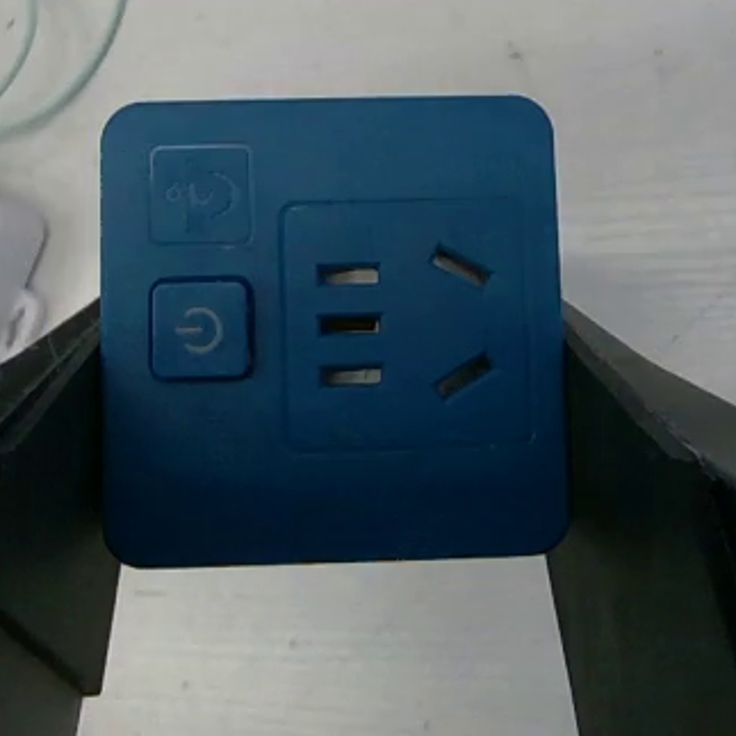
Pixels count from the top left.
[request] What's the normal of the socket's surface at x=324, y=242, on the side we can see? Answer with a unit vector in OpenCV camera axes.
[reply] [0.04, 0.04, -1.00]
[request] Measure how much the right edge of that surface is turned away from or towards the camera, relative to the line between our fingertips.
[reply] 1° away
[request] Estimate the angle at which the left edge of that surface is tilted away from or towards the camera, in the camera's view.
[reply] 0°
